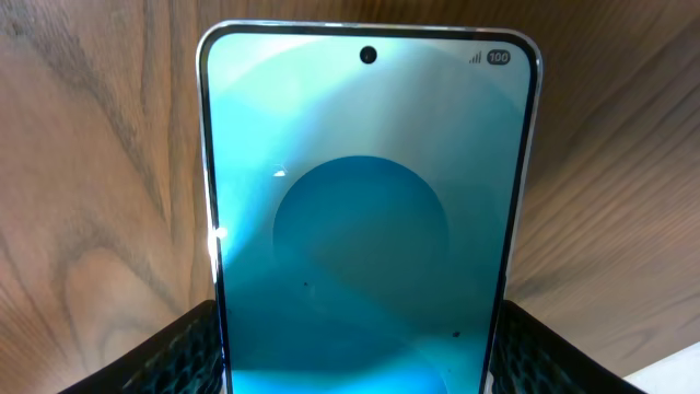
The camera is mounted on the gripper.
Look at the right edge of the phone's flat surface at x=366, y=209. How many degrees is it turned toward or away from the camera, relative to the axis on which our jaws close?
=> Toward by 1°.
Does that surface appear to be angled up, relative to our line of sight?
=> Nope.
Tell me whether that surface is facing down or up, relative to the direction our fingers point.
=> Up.
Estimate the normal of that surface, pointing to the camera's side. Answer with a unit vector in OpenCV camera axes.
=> [-0.03, 0.28, -0.96]
